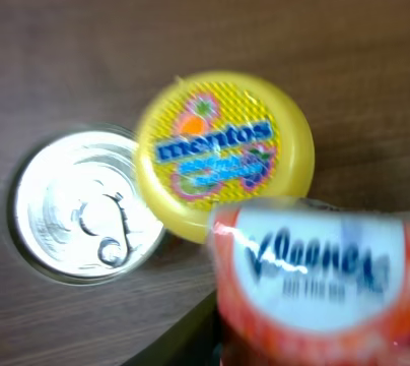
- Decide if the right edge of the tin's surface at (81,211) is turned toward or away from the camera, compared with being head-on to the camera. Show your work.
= Normal (right, down, forward): [-0.28, -0.10, -0.96]
Result: toward
